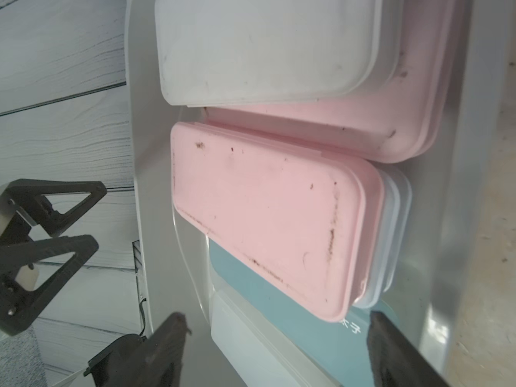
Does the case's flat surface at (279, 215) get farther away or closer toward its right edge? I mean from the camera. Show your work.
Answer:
Normal (right, down, forward): [-0.73, 0.18, -0.65]
Result: closer
